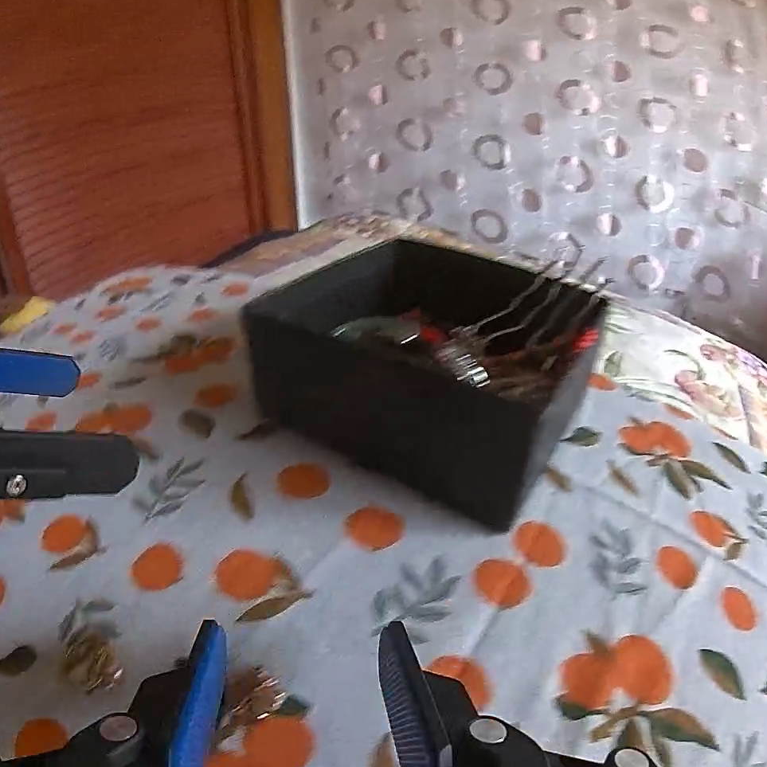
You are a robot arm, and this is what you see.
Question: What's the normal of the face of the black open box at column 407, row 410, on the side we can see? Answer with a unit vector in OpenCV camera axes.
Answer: (-0.55, 0.45, -0.71)

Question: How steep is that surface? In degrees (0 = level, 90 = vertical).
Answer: 89°

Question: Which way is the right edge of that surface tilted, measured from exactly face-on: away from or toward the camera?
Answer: toward the camera

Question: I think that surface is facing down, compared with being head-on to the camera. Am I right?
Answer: yes

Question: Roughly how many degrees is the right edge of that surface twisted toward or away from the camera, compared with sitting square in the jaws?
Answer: toward the camera by 40°

